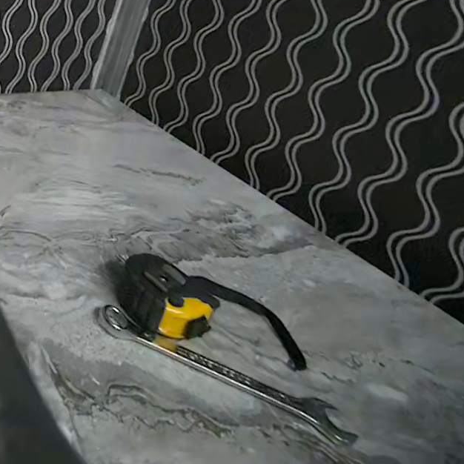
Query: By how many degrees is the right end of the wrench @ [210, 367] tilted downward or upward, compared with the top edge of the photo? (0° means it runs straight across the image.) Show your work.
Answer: Ends: right [357, 432]; left [96, 317]
Result: 24° downward
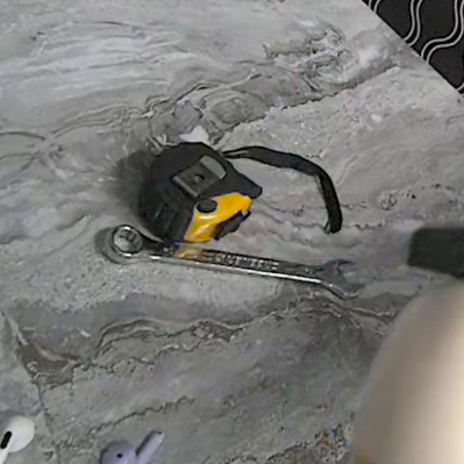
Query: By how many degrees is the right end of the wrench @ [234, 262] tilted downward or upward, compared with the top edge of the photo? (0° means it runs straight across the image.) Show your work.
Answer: Ends: right [358, 281]; left [98, 241]
Result: 9° downward
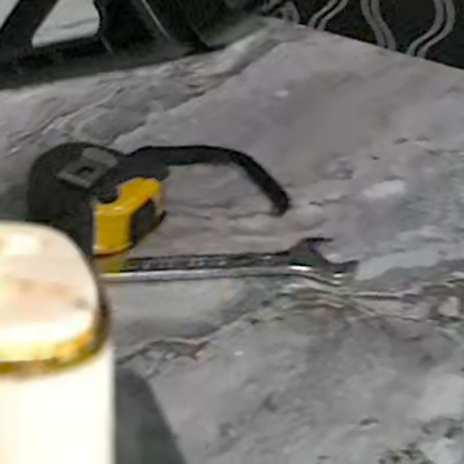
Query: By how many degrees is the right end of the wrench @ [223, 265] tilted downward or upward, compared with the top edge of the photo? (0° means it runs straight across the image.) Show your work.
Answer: Ends: right [356, 260]; left [97, 270]
Result: 2° upward
